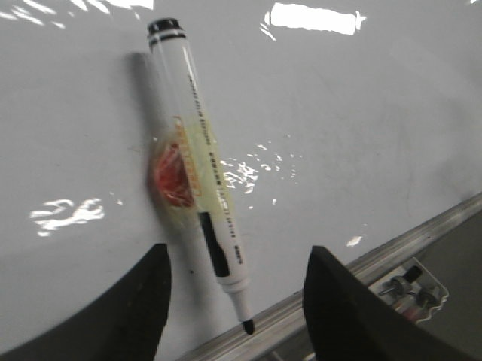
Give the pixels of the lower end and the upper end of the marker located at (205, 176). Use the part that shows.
(249, 334) and (160, 19)
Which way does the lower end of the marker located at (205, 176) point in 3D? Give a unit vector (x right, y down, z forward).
(0.26, 0.95, 0.17)
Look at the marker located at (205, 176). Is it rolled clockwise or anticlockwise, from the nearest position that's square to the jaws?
anticlockwise
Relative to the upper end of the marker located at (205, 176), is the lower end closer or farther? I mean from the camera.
farther
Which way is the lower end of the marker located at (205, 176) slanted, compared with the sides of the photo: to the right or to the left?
right
